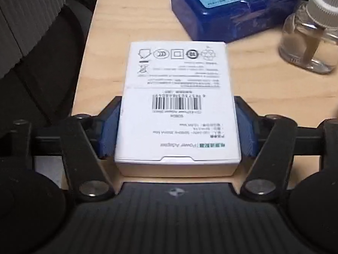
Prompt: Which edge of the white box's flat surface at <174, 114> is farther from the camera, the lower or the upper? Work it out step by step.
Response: Normal (right, down, forward): [-0.05, -0.46, -0.89]
Result: Upper

